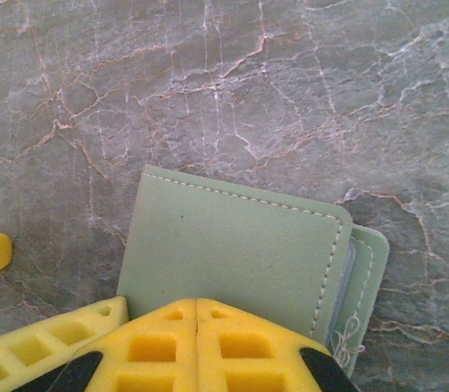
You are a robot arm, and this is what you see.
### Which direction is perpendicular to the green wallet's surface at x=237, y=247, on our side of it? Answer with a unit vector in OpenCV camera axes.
(-0.37, 0.02, -0.93)

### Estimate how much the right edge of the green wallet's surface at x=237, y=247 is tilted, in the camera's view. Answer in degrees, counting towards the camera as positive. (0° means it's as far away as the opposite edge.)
20

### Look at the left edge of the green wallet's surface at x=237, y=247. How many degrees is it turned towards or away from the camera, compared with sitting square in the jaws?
27 degrees away from the camera

